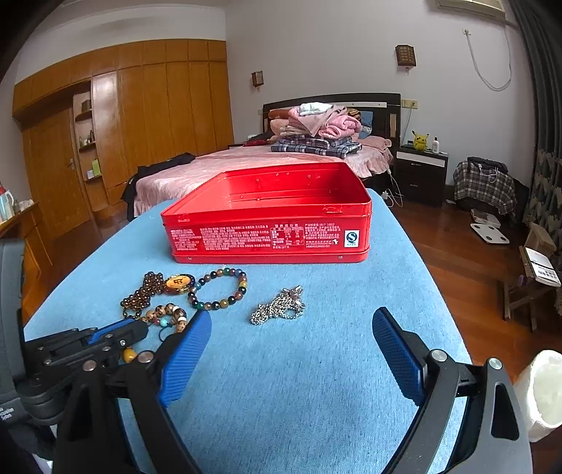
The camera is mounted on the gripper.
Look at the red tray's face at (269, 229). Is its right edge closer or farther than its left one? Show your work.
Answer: Normal (right, down, forward): x=-0.14, y=0.47, z=-0.87
Result: Closer
